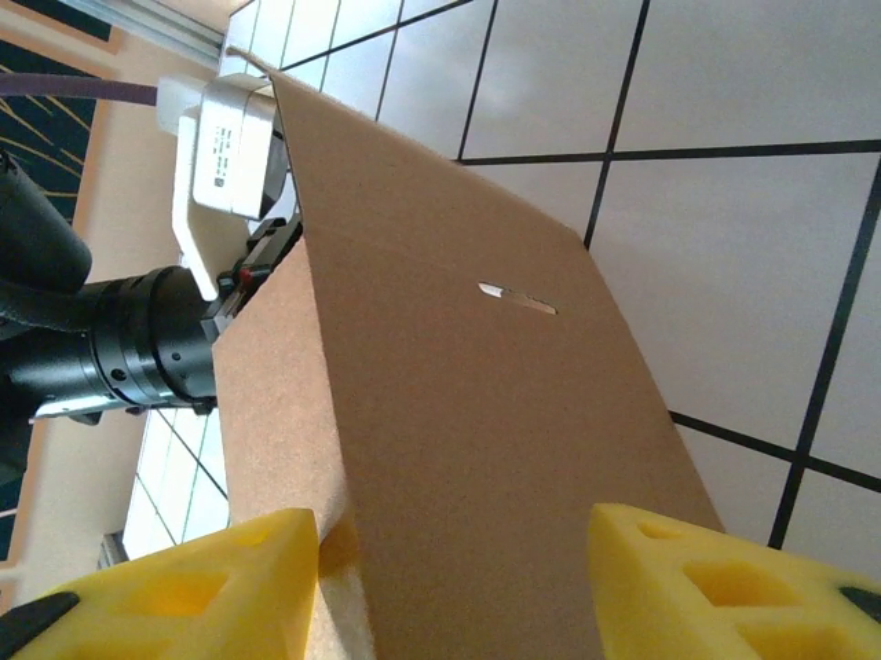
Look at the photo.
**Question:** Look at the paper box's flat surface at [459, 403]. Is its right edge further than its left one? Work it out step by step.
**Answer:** Normal (right, down, forward): x=0.62, y=-0.54, z=-0.57
Result: Yes.

